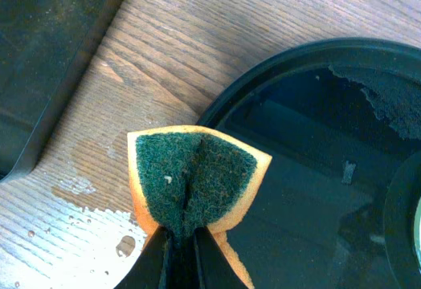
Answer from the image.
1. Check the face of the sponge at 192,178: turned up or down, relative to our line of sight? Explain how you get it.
Normal (right, down, forward): (0.15, -0.34, -0.93)
Result: up
